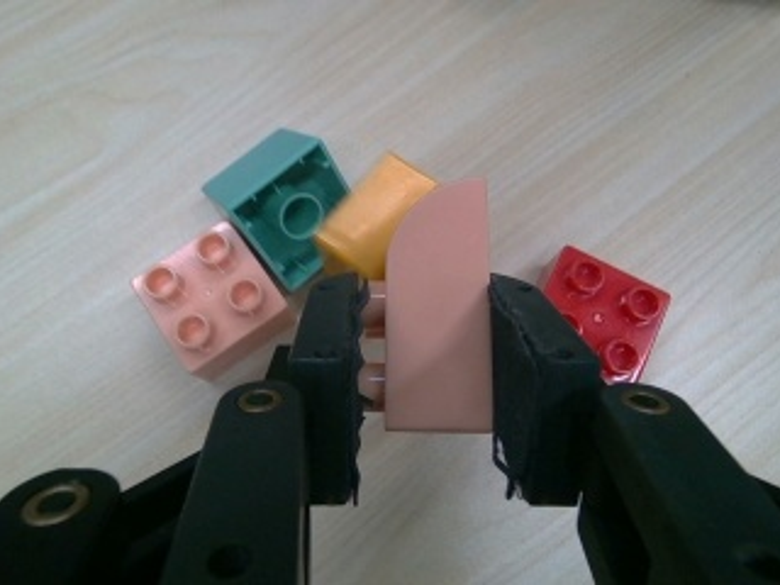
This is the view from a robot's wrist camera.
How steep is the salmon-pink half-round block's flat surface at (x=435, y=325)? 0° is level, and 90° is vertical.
3 deg
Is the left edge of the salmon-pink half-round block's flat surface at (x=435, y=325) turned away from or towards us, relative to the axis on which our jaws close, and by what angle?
0 deg
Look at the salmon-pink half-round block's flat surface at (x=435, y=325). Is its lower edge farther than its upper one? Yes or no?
no
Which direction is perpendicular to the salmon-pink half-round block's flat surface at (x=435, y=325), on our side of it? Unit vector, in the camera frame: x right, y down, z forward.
[0.02, -0.21, -0.98]
